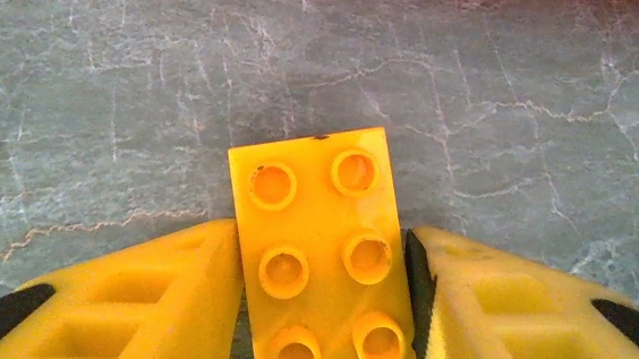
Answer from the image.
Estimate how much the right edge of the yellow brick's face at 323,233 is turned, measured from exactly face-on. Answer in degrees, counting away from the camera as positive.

2

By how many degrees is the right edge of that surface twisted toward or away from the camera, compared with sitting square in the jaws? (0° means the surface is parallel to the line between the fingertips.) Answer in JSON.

{"direction": "away", "degrees": 2}

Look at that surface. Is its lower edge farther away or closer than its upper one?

farther away

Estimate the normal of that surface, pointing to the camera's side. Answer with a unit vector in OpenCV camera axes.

(0.02, 0.12, -0.99)

